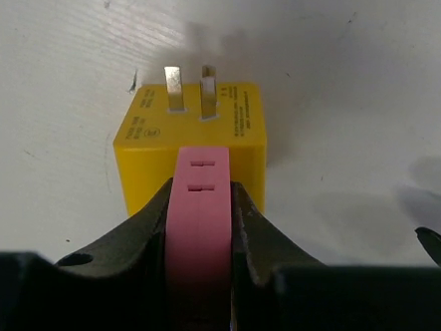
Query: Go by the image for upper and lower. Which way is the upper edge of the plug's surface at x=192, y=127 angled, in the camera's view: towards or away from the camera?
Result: Away
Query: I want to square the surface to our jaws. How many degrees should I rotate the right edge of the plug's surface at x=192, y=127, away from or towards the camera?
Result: Turn it away from the camera by 2°
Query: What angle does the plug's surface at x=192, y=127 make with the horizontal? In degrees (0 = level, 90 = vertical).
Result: 89°
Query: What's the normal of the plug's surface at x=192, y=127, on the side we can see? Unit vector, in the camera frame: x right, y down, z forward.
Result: (-0.04, -0.81, -0.59)
